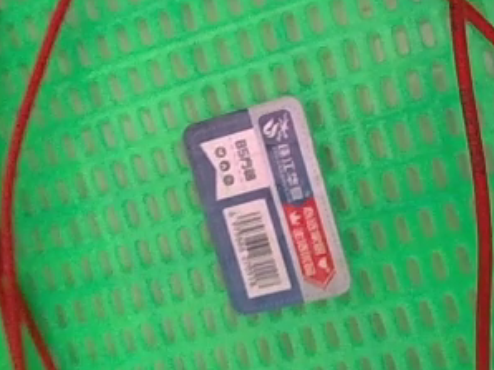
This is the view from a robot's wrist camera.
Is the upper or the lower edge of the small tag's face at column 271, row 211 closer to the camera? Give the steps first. Normal (right, down, forward): [-0.29, 0.13, -0.95]
Result: The upper edge.
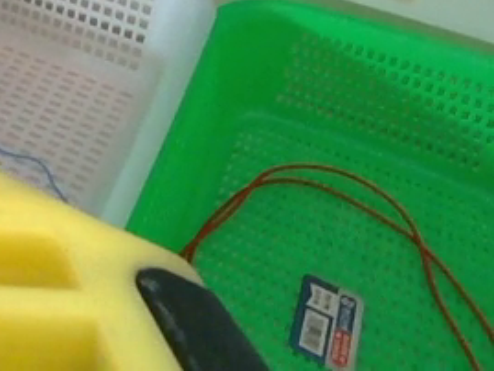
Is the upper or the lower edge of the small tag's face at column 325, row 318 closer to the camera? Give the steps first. Normal (right, down, forward): [0.21, -0.57, -0.79]
Result: The lower edge.
